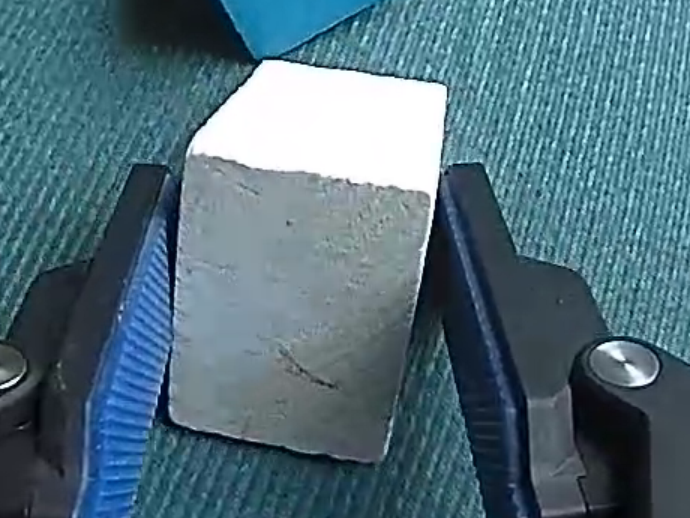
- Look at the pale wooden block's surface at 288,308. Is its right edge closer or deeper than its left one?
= closer
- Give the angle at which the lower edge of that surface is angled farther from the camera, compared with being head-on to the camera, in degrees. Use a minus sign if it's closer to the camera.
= 27
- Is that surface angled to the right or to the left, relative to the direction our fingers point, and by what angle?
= 9° to the left
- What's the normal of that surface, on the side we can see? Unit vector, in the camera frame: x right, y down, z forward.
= x=-0.12, y=0.39, z=-0.91
